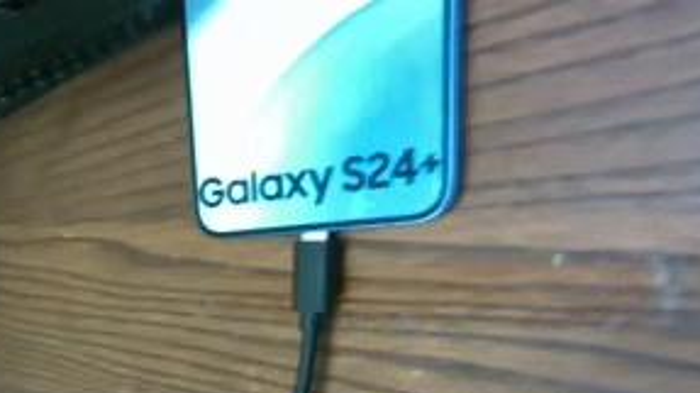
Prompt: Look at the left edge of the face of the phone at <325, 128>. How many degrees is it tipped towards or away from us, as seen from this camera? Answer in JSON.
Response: {"direction": "away", "degrees": 31}

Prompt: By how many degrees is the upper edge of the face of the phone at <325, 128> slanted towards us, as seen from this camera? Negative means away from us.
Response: 1

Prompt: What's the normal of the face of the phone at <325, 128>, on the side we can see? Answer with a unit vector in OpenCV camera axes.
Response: (-0.49, 0.06, -0.87)

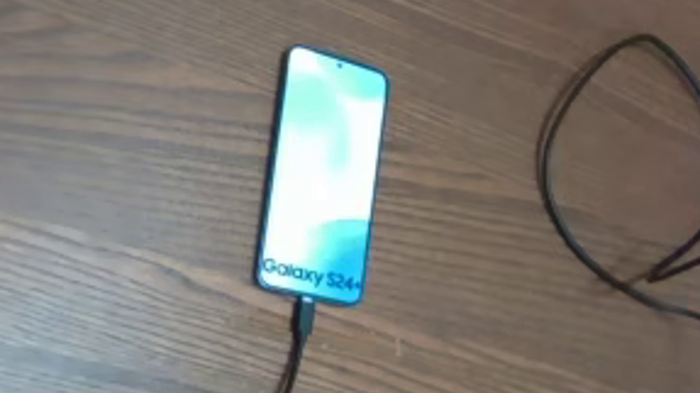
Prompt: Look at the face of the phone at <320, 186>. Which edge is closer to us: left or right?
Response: the left edge

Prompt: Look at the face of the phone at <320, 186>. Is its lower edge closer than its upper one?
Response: yes

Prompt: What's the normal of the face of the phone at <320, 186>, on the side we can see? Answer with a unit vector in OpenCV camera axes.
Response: (0.53, -0.22, -0.82)

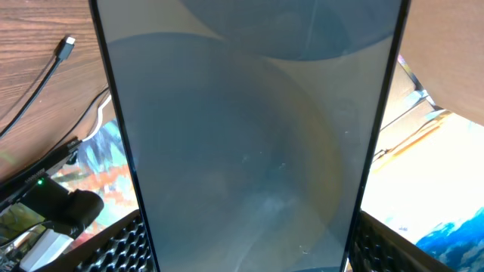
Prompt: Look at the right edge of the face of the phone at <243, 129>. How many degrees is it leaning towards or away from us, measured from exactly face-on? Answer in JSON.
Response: {"direction": "towards", "degrees": 1}

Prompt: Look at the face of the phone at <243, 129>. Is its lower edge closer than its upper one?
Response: no

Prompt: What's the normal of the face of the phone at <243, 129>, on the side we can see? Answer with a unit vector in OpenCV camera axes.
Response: (-0.02, 0.38, -0.92)

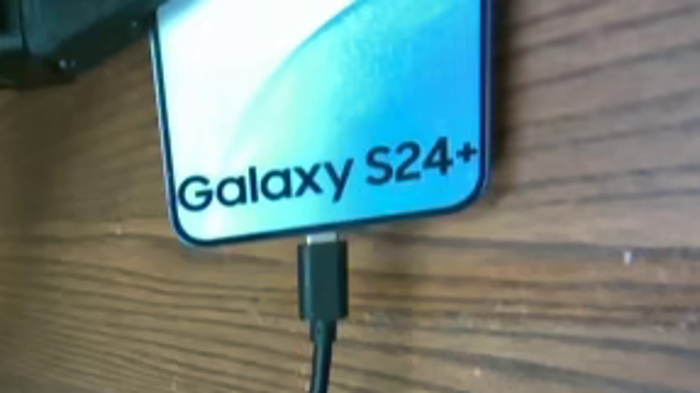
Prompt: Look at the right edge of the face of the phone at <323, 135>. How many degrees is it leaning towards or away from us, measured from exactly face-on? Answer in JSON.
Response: {"direction": "away", "degrees": 2}

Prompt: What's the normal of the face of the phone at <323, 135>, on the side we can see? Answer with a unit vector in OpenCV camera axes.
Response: (0.07, 0.08, -0.99)

